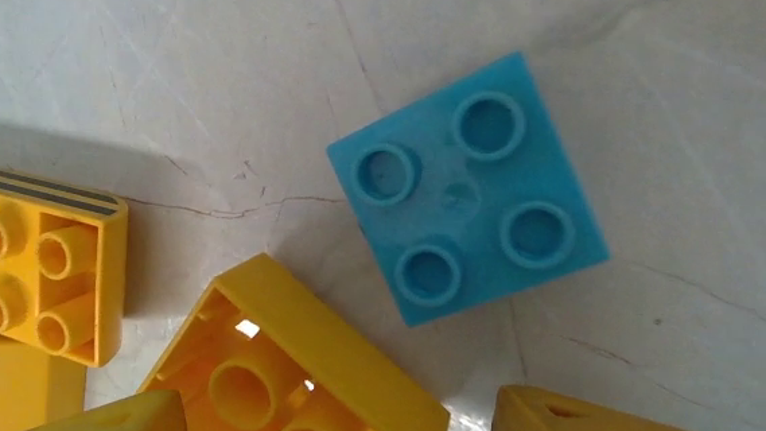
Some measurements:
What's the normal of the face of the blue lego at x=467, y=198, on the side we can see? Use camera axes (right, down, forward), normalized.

(-0.27, 0.14, -0.95)

